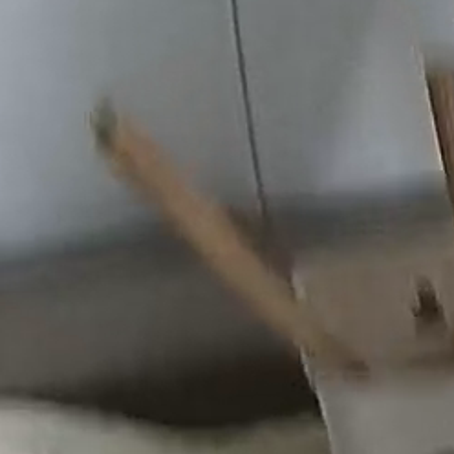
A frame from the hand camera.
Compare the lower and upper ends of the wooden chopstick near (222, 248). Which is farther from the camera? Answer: the lower end
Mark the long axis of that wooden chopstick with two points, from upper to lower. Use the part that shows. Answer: (96, 108) and (355, 381)
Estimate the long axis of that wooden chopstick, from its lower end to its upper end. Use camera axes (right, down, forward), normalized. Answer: x=-0.52, y=-0.53, z=-0.67
